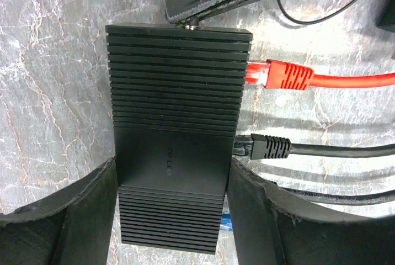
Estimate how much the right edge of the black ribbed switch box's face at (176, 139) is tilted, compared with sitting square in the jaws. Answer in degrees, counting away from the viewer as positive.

-6

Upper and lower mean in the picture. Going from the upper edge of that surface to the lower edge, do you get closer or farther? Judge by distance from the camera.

farther

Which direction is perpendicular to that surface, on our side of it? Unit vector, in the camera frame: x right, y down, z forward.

(-0.03, 0.38, -0.92)

